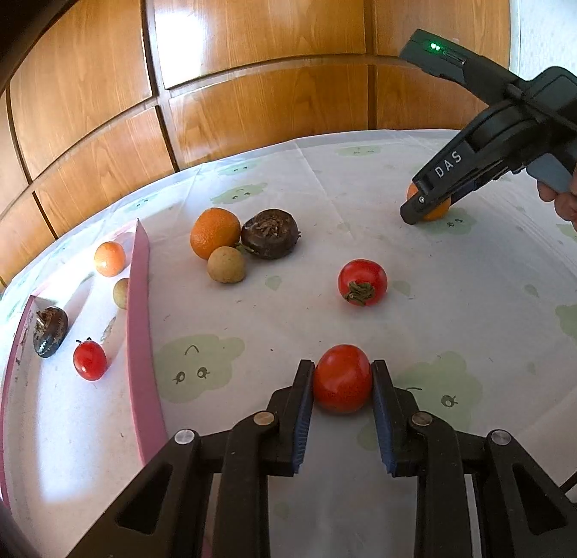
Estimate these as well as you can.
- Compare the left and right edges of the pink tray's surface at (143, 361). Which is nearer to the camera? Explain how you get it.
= Normal (right, down, forward): (0.90, -0.35, 0.24)
Result: left
